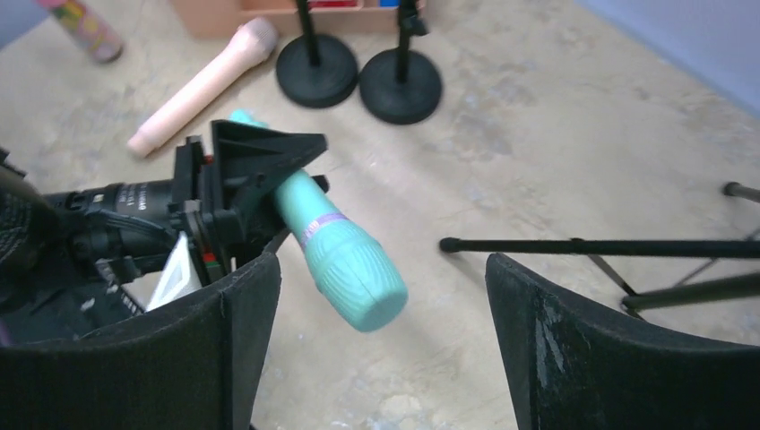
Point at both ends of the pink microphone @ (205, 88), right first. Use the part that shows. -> (273, 26) and (134, 152)
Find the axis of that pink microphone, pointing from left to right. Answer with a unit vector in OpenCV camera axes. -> [0.68, -0.72, 0.14]
